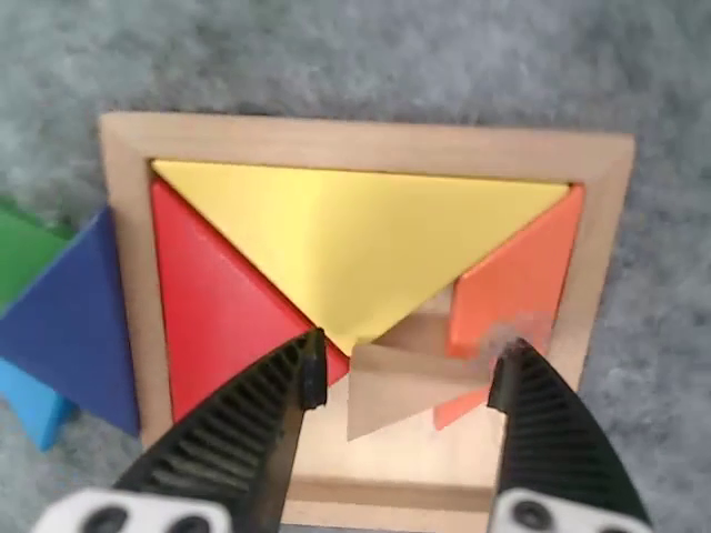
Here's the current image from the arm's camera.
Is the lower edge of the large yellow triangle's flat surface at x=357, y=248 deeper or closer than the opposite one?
deeper
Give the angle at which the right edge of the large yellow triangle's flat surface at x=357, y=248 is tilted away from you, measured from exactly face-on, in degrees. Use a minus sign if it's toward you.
-5
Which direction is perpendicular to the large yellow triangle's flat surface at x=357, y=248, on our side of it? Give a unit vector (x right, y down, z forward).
(-0.09, 0.41, -0.91)
